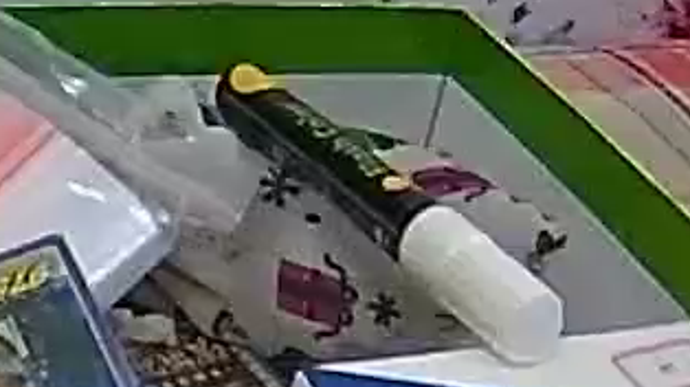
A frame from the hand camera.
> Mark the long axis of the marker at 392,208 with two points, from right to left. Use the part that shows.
556,348 and 223,74
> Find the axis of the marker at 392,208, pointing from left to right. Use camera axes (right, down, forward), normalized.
[0.51, 0.40, -0.77]
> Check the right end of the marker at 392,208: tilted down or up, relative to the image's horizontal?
down
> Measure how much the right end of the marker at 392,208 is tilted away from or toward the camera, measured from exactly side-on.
toward by 49°
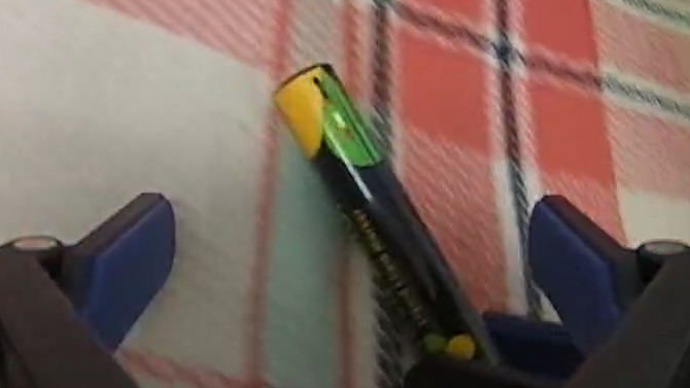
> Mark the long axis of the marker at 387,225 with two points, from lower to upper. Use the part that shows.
480,374 and 296,74
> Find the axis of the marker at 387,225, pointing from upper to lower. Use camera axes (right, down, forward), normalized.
[0.51, 0.86, -0.08]
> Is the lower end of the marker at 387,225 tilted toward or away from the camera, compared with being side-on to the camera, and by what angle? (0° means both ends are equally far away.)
toward by 1°
